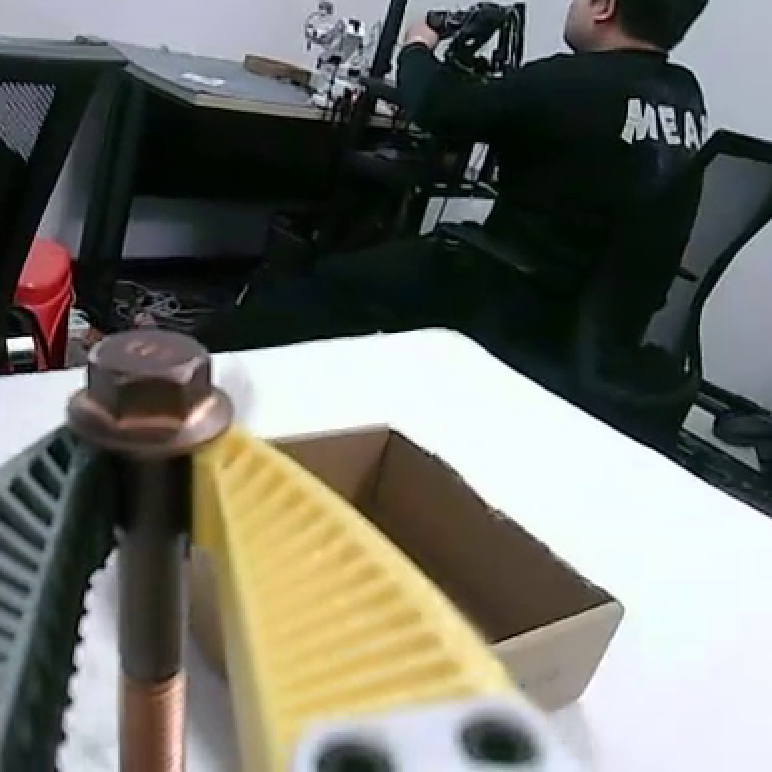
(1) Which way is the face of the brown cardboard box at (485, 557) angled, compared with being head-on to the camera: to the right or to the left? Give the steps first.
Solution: Normal (right, down, forward): [-0.66, -0.01, -0.75]
Result: to the left
